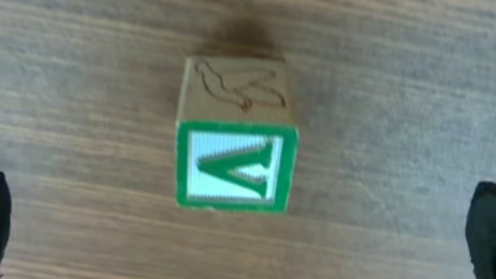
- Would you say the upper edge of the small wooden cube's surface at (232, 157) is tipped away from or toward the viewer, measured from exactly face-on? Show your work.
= Normal (right, down, forward): [0.02, 0.66, -0.75]
Result: Toward the viewer.
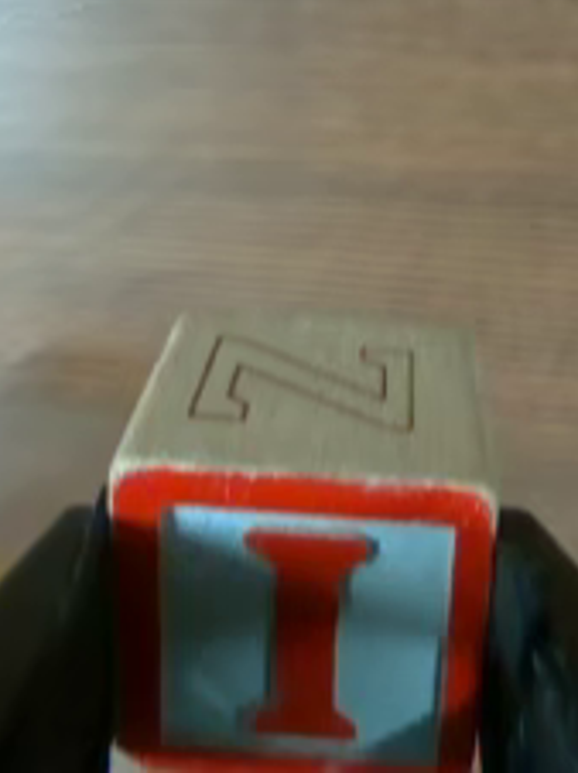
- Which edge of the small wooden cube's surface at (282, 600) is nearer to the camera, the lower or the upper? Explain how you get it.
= Normal (right, down, forward): [-0.10, 0.38, -0.92]
Result: The upper edge.
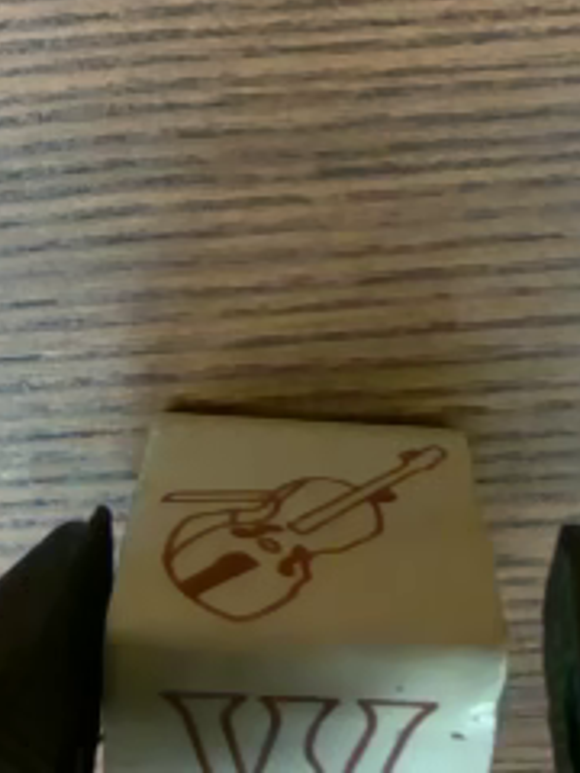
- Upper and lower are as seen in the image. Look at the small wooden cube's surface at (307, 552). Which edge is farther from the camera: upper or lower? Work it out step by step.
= Normal (right, down, forward): [0.03, -0.80, -0.61]
Result: The upper edge.
